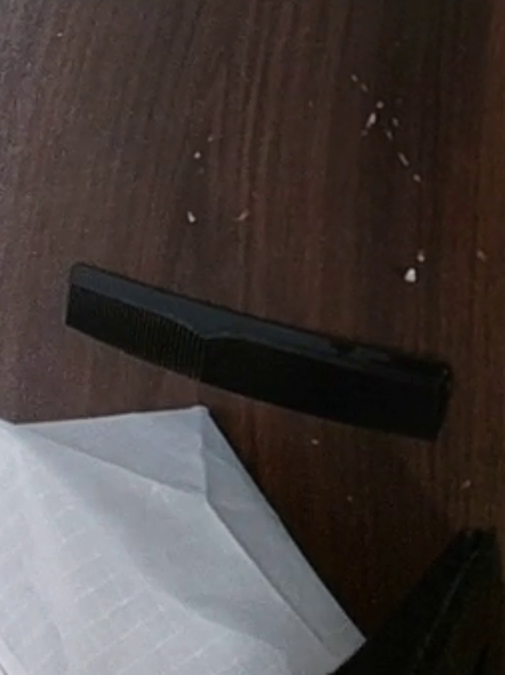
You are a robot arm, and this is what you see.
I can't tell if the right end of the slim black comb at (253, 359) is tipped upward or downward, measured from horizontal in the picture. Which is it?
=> down
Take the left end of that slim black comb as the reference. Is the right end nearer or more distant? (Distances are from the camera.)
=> nearer
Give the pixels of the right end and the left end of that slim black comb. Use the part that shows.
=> (445, 412) and (64, 292)
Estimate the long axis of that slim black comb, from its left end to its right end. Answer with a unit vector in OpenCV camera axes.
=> x=0.73, y=0.19, z=-0.66
